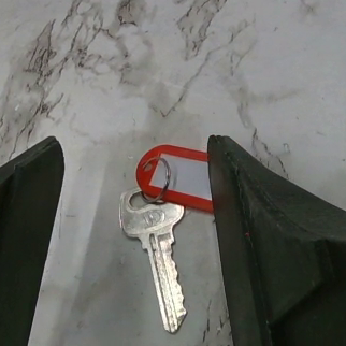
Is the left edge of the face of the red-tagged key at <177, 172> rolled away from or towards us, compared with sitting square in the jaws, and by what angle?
Away by 15 degrees

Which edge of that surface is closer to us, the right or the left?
Right

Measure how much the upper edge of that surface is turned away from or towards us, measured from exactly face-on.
Away by 27 degrees

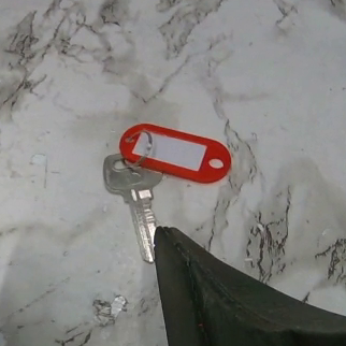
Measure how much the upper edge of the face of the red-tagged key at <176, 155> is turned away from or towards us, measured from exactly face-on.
Away by 35 degrees

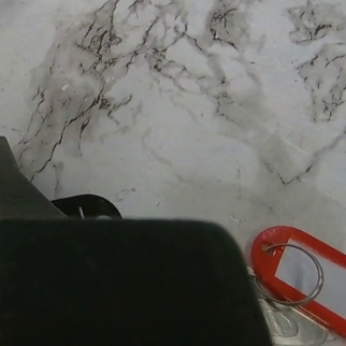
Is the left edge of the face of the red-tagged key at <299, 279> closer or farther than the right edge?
Closer

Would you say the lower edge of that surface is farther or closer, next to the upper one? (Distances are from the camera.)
Closer

